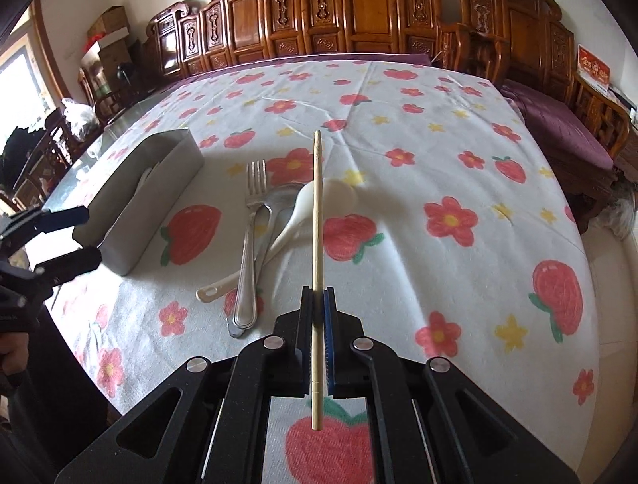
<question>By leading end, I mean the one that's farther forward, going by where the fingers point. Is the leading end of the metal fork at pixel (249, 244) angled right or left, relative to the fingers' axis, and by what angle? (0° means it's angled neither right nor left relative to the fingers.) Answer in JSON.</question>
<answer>{"direction": "left", "degrees": 6}</answer>
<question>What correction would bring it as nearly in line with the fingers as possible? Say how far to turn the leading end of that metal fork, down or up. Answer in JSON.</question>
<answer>{"turn": "down", "degrees": 37}</answer>
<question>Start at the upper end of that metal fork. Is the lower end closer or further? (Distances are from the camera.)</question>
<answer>closer</answer>
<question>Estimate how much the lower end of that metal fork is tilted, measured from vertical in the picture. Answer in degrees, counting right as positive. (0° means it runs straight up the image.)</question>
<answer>-5</answer>
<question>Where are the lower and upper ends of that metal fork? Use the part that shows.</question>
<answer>(244, 330) and (260, 160)</answer>
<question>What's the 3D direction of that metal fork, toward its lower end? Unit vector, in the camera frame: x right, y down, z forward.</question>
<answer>(0.09, 0.80, -0.60)</answer>
